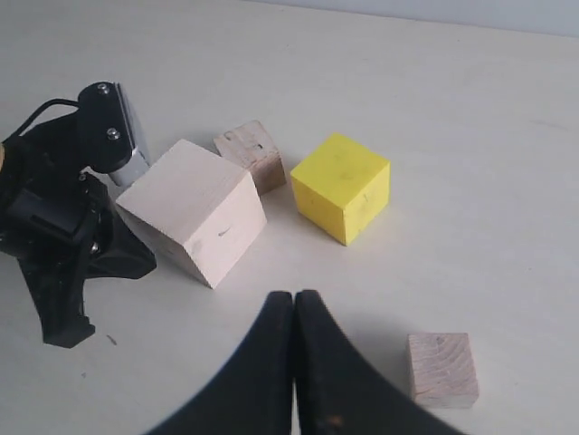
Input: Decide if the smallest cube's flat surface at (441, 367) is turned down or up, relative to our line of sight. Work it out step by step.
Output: Normal (right, down, forward): (-0.17, -0.54, -0.82)
Result: Up.
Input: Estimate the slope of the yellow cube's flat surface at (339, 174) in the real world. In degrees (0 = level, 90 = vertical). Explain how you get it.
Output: Normal (right, down, forward): (-0.17, -0.54, -0.83)
Up: (-0.16, -0.54, -0.83)
Result: 1 degree.
